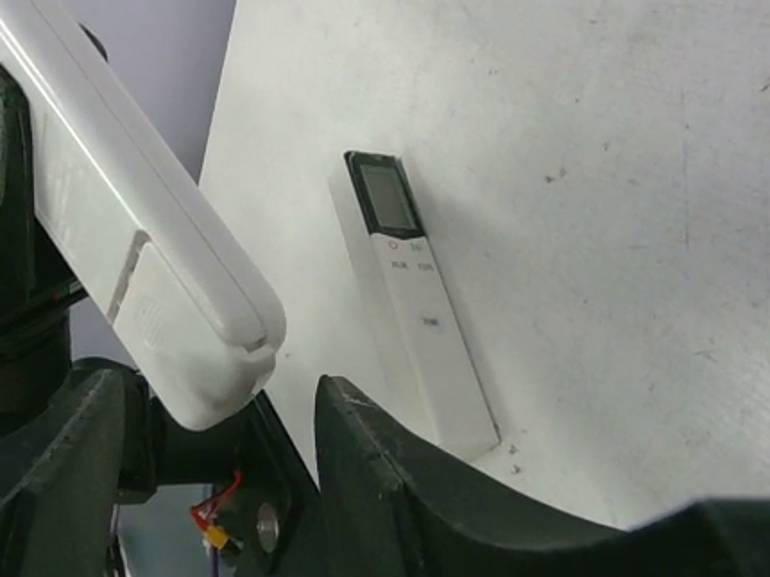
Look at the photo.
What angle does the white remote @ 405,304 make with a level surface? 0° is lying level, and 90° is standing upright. 2 deg
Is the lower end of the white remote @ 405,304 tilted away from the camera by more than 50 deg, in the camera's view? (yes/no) No
